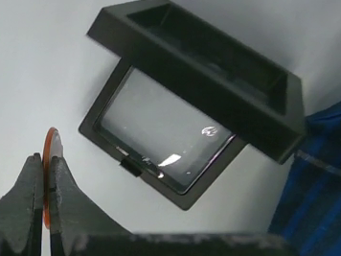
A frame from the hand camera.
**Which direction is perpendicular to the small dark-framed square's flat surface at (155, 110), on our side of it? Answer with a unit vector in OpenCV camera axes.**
[-0.26, 0.35, -0.90]

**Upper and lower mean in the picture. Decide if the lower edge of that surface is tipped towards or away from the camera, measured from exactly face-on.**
away

